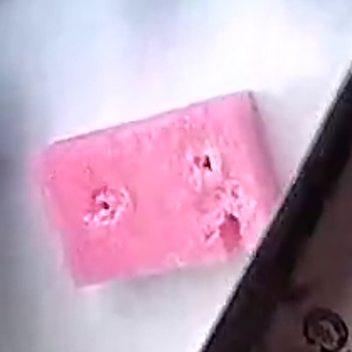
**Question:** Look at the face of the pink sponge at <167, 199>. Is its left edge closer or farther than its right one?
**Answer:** Farther.

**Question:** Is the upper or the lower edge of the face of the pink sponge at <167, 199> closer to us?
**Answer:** The upper edge.

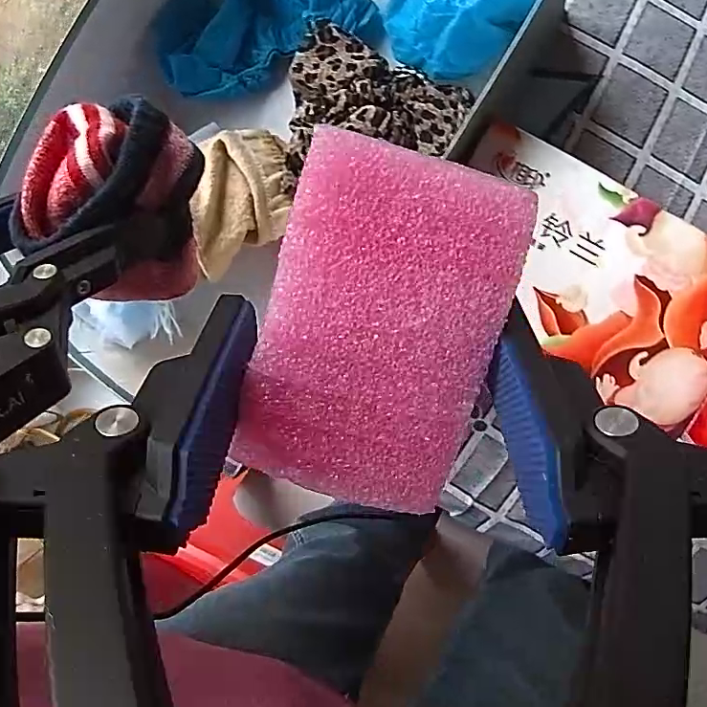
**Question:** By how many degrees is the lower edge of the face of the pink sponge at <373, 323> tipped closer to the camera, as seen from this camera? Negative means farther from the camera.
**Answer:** -10

